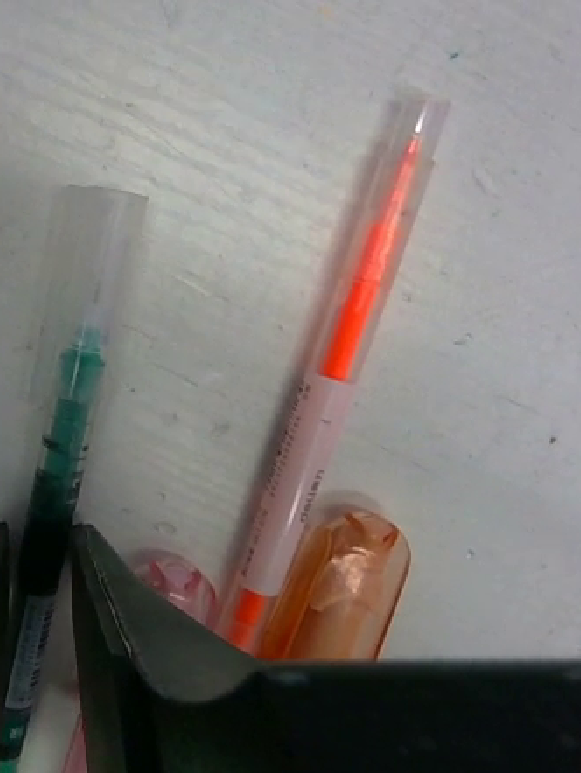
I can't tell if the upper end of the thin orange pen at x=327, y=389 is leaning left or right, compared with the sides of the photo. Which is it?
Right.

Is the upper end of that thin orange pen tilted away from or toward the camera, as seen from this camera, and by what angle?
6° toward.

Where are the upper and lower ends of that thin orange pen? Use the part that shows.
x=431, y=96 and x=234, y=645

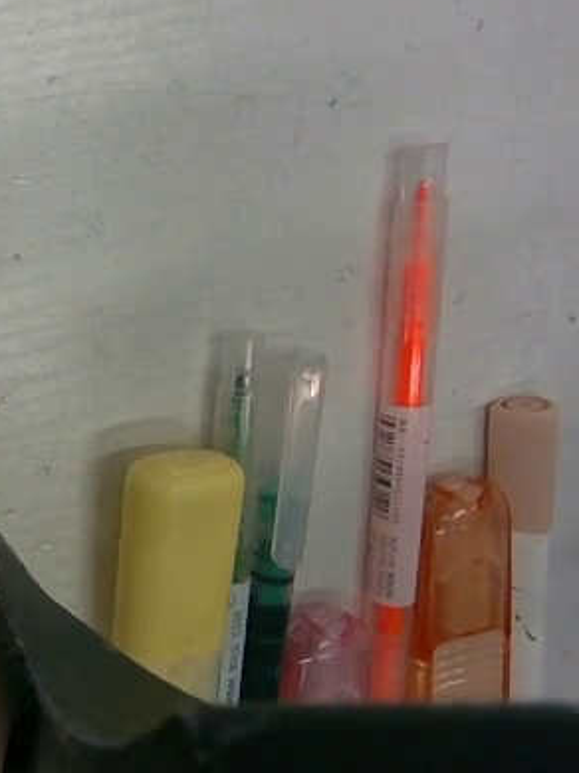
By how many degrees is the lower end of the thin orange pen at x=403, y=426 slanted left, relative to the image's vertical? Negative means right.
4

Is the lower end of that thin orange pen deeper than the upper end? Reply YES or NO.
YES

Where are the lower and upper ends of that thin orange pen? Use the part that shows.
x=383, y=701 and x=421, y=146

